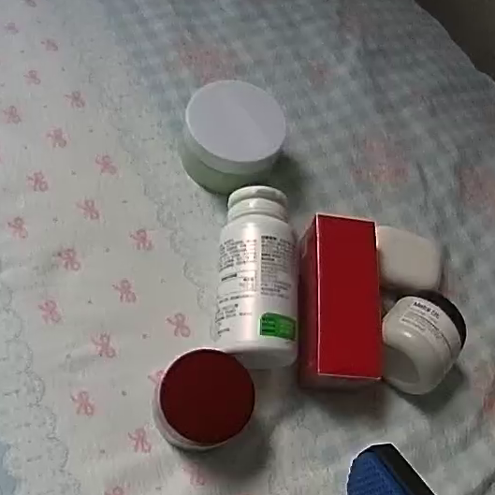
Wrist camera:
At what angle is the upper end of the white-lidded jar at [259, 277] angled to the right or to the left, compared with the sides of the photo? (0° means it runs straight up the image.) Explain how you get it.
Ends: upper [260, 185]; lower [254, 368]
Result: 2 degrees right
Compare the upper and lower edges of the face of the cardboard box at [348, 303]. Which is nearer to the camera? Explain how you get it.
Normal (right, down, forward): (0.23, -0.41, -0.88)
Result: lower
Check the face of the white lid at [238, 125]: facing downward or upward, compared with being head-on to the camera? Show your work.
Normal (right, down, forward): (0.21, -0.39, -0.90)
Result: up
